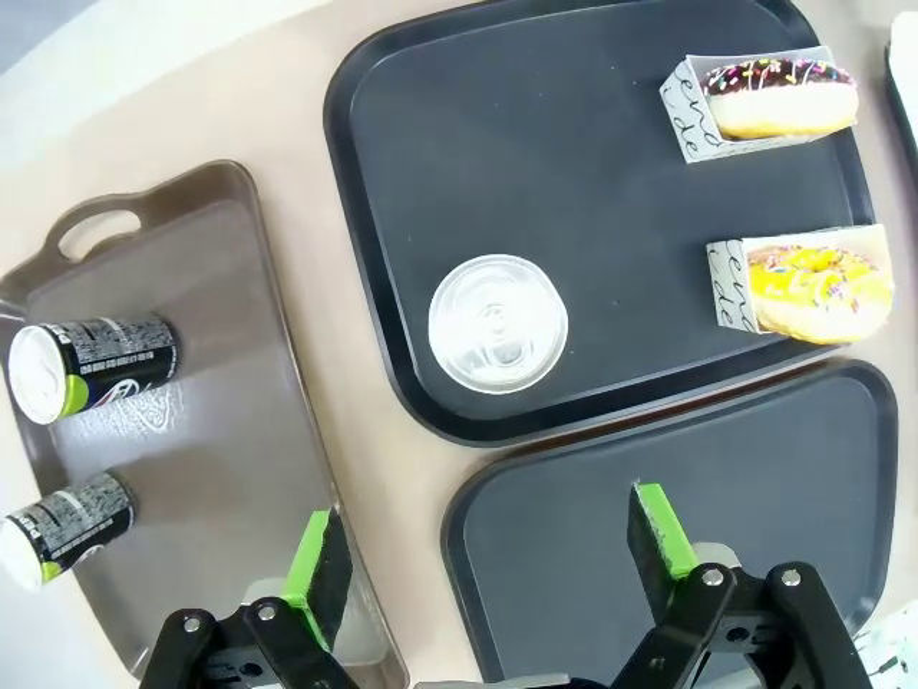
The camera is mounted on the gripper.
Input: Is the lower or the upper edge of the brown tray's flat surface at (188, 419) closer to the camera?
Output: upper
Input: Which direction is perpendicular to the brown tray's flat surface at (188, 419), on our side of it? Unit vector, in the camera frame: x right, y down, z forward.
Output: (-0.06, 0.12, -0.99)
